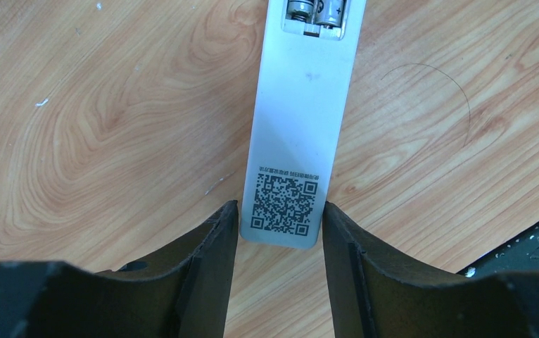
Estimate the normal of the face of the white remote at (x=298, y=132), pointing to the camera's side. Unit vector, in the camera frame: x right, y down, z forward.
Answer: [-0.05, 0.28, -0.96]
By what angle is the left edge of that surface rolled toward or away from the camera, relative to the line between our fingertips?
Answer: 1° away from the camera.
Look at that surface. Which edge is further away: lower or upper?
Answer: The lower edge.
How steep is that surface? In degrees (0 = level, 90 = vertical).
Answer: 2°.
